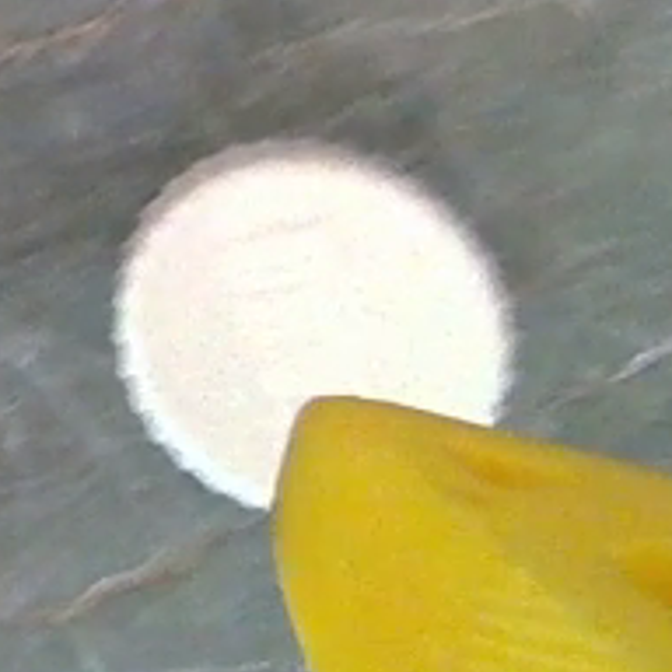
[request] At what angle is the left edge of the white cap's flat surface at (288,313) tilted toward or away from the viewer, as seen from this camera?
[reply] Toward by 4 deg.
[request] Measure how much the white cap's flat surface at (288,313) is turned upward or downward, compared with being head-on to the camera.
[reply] Down by 13 deg.
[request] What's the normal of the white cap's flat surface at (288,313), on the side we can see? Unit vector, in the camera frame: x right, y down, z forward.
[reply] x=0.10, y=0.23, z=-0.97
